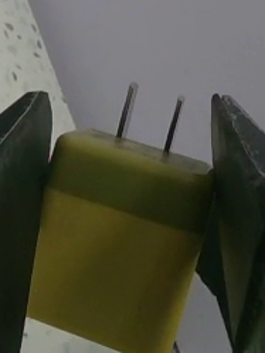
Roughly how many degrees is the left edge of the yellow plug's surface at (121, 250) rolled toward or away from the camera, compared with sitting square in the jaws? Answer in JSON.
{"direction": "away", "degrees": 6}
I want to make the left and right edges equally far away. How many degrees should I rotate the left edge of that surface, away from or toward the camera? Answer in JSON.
{"turn": "toward", "degrees": 9}
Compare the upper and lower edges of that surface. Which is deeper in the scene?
the lower edge
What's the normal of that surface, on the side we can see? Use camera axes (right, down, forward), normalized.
x=-0.13, y=0.23, z=-0.97
